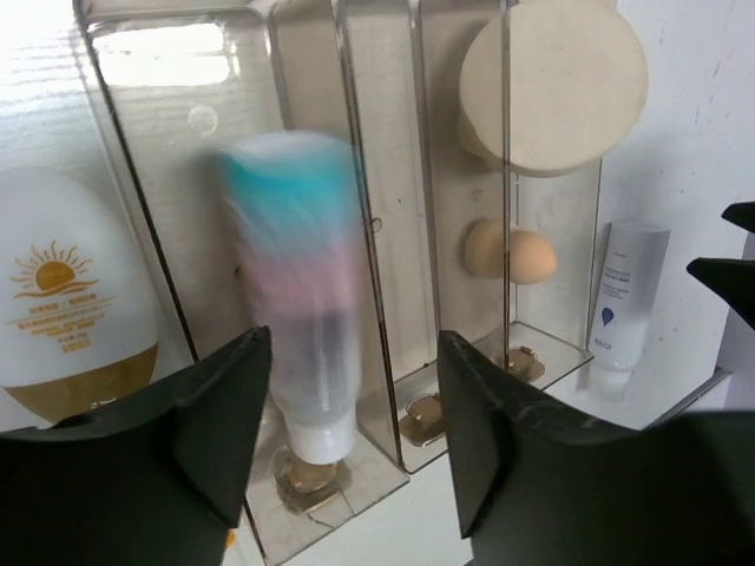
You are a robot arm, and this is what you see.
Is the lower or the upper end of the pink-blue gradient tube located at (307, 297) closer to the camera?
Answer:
Upper.
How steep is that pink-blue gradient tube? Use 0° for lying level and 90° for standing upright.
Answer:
4°.
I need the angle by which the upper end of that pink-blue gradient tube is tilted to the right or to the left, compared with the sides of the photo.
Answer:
Left by 8°.
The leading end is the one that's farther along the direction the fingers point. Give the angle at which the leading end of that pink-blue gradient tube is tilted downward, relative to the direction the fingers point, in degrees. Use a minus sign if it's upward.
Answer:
-66
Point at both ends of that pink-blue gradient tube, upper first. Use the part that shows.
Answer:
(284, 131) and (331, 462)
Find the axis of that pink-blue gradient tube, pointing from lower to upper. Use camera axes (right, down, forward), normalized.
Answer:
x=-0.06, y=-0.89, z=-0.45
